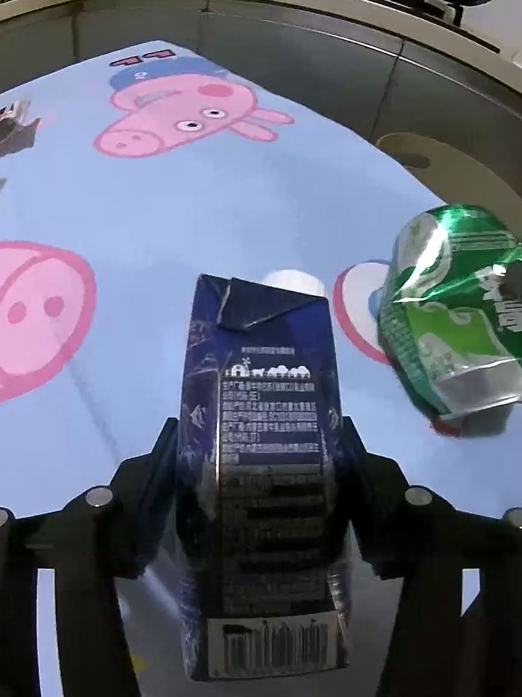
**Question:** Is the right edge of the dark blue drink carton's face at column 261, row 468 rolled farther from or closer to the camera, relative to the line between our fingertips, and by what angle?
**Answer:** 3 degrees farther

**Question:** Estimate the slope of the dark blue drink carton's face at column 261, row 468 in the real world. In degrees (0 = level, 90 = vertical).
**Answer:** 6 degrees

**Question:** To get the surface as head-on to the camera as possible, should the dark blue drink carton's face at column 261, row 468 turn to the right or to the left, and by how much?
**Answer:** Turn it 5 degrees left

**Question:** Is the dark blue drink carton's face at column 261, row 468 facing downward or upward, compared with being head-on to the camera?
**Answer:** Up

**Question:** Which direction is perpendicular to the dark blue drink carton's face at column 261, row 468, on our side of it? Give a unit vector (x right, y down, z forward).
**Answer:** (0.08, -0.50, -0.86)

